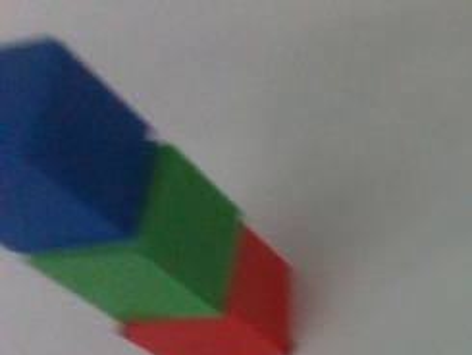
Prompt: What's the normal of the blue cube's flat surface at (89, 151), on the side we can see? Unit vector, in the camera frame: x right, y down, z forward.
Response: (0.83, -0.20, -0.53)

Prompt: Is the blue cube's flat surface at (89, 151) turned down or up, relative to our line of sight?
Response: up

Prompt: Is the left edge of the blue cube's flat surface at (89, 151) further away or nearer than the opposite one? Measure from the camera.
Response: nearer

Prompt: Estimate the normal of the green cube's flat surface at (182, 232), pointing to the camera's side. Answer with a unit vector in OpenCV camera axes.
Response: (0.83, -0.18, -0.53)

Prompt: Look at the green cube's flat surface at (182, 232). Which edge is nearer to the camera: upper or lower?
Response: lower

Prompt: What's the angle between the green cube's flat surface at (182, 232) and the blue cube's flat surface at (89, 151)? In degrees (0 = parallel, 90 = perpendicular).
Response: 1°

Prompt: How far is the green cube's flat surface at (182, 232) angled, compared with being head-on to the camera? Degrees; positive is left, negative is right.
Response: -54

